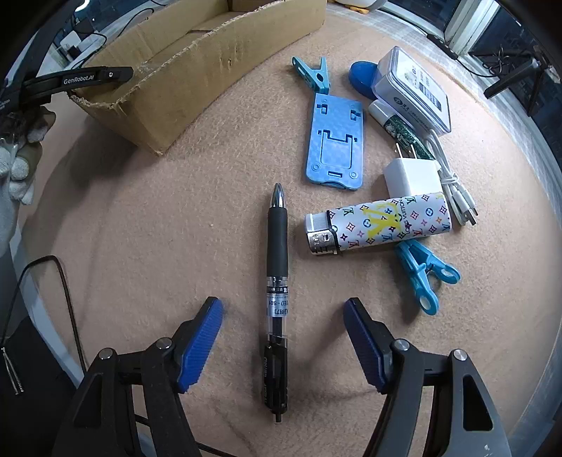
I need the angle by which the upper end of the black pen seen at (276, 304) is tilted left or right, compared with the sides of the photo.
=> Right by 1°.
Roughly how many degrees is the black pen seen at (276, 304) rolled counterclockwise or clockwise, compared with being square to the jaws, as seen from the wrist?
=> Clockwise by 1°.
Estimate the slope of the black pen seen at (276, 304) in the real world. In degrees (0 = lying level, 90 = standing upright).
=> 1°.
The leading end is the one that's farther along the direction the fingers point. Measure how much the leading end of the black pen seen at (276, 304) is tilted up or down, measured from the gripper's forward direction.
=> Up by 67°.
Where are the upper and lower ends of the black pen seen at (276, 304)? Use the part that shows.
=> (278, 183) and (275, 422)
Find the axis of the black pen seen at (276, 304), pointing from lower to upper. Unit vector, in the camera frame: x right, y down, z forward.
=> x=0.01, y=-0.98, z=0.20
